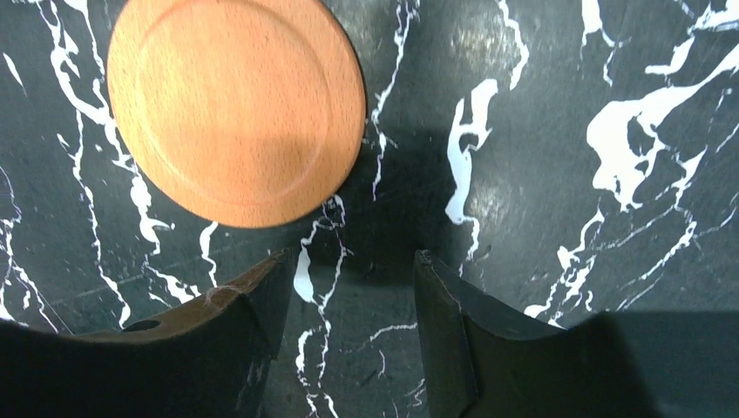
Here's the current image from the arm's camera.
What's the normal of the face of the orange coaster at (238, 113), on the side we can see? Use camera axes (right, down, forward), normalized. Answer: [-0.08, 0.38, -0.92]
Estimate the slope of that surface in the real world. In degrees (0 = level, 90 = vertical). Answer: 1°
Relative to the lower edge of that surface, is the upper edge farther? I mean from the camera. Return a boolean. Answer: false
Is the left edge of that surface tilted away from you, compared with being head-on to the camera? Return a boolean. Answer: true
